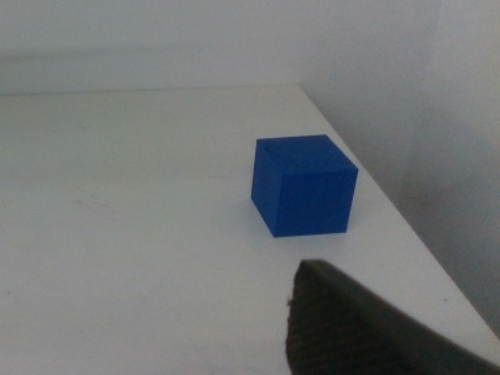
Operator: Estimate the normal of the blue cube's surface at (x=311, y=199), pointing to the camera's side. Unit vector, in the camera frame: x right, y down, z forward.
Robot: (0.29, 0.54, -0.79)
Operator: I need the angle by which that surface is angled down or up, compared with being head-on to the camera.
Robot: 36° down
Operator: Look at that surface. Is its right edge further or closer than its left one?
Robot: further
